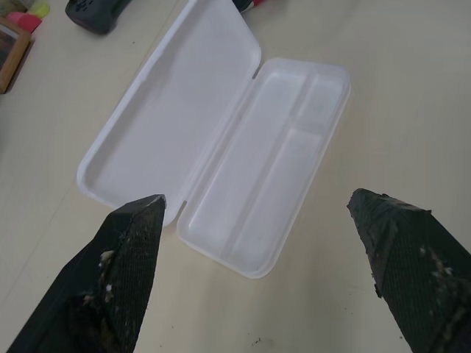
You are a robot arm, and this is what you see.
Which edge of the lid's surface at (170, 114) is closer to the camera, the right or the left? The left edge.
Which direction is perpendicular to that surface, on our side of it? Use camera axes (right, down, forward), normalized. x=0.71, y=0.21, z=-0.67
